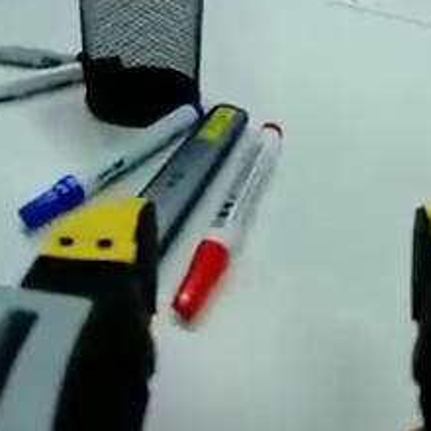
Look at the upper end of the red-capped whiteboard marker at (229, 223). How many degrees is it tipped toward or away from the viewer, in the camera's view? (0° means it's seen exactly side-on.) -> Away from the viewer by 44 degrees
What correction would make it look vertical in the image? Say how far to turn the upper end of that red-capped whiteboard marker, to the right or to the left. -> Turn it to the left by 26 degrees
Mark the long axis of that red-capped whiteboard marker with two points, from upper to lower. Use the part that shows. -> (276, 125) and (181, 318)
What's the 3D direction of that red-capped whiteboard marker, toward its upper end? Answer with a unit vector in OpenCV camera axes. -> [0.35, -0.67, 0.65]
